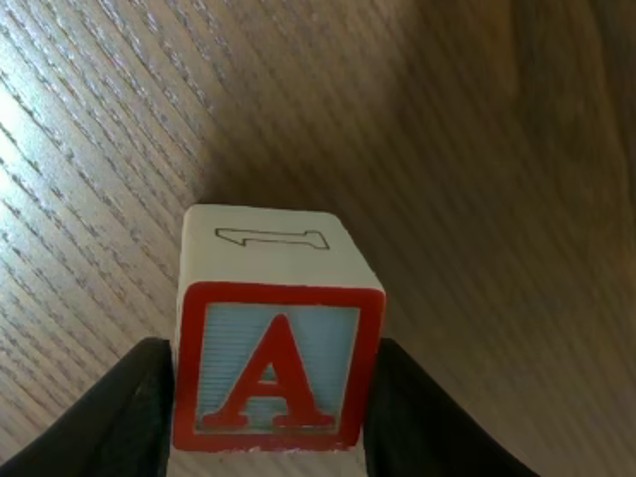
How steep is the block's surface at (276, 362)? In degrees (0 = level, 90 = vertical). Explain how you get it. Normal (right, down, forward): x=0.19, y=0.33, z=-0.93
Up: x=0.22, y=0.41, z=-0.89
Result: 5 degrees
